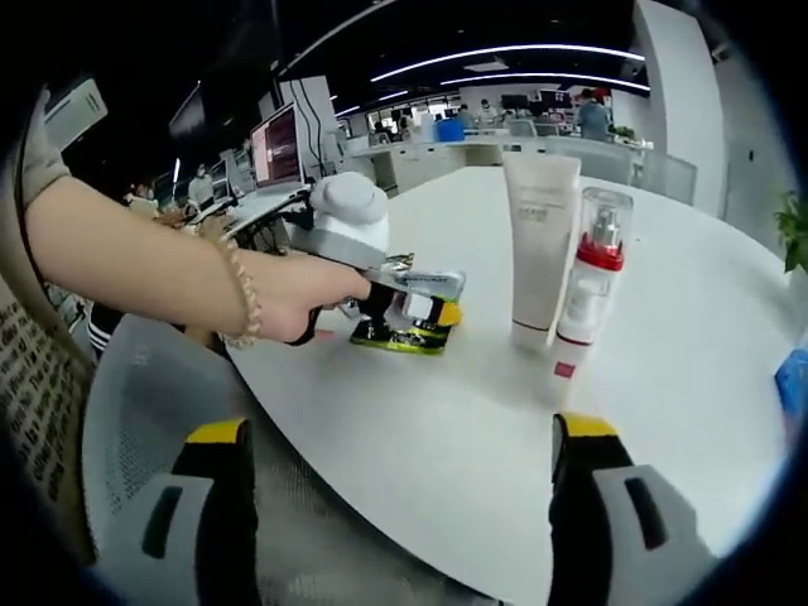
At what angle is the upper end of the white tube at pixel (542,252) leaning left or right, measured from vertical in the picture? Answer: 5° right
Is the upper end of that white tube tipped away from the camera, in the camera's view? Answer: No
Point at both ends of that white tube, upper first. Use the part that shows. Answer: (544,154) and (527,349)
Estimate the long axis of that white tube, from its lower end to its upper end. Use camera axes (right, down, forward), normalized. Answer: (-0.15, -0.81, -0.56)
